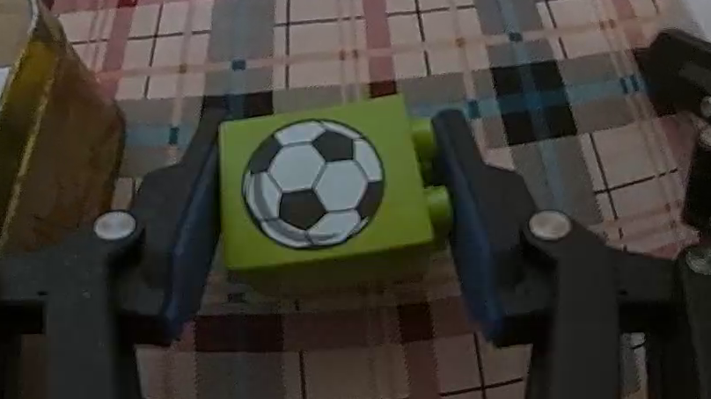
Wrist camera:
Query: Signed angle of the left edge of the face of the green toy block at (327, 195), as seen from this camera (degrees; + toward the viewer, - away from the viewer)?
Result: -7
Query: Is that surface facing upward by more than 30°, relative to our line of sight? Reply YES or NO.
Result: NO
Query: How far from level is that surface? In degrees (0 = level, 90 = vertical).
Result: 3°
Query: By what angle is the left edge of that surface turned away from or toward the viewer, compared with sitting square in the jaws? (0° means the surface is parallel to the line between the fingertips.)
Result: Away by 7°
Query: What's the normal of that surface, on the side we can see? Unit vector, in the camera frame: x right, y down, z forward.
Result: x=-0.07, y=-0.33, z=-0.94
